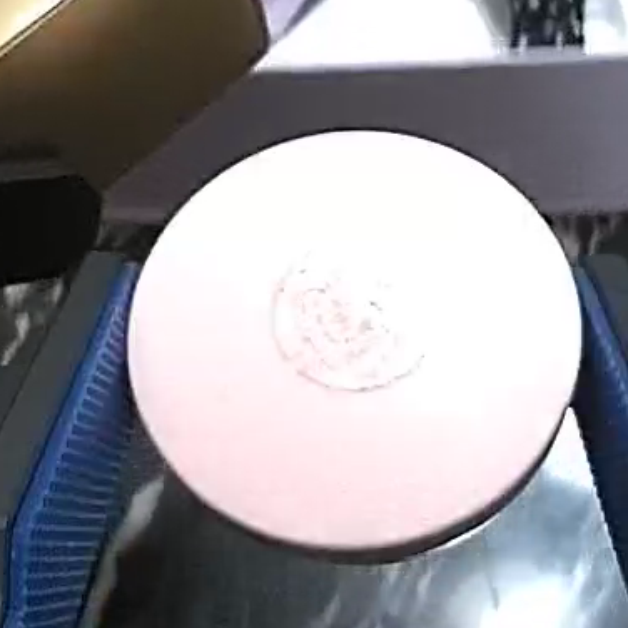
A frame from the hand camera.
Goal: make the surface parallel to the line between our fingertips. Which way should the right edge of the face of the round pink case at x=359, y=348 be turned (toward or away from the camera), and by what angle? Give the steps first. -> Normal (right, down, forward): [-0.11, -0.34, -0.93]
Line between the fingertips: [1.00, 0.01, -0.04]
Result: turn it away from the camera by 5 degrees
